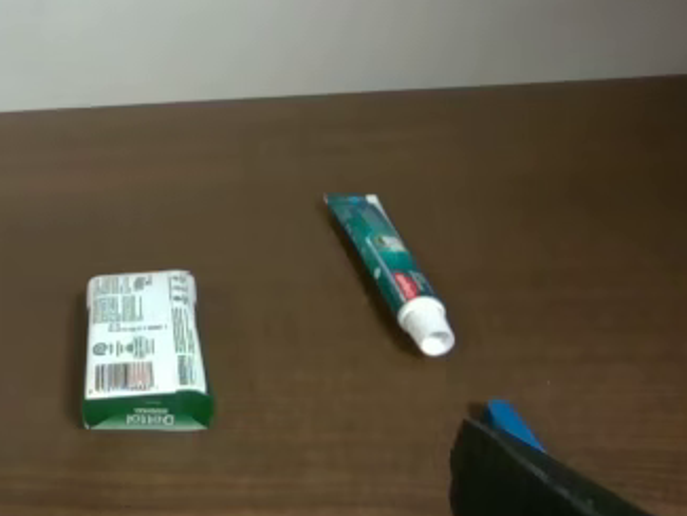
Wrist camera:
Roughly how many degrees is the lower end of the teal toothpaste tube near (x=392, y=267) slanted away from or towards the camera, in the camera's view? Towards the camera by 51 deg.
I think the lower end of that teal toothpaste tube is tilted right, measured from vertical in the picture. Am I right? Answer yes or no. Yes.
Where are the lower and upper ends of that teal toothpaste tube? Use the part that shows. (x=443, y=353) and (x=343, y=186)
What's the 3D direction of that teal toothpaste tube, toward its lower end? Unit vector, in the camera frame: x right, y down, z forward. x=0.26, y=0.55, z=-0.79
